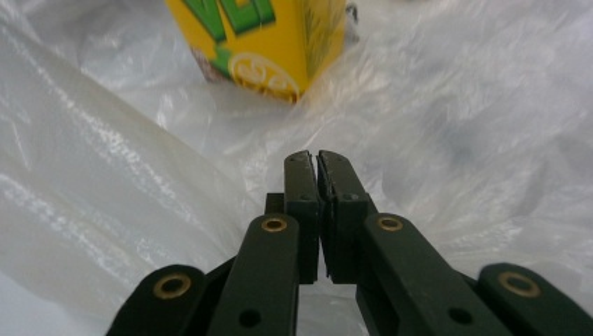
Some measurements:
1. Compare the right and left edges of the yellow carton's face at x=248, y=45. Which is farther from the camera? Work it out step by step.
Normal (right, down, forward): [-0.43, 0.83, -0.36]
Result: The left edge
